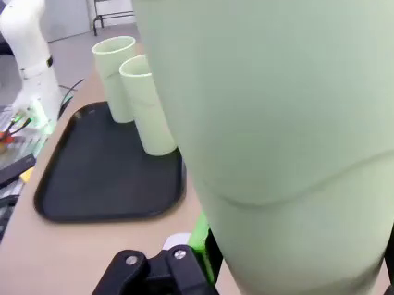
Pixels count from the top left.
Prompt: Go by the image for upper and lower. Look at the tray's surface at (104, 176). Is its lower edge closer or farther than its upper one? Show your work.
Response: Normal (right, down, forward): (-0.13, -0.80, -0.59)
Result: Closer.

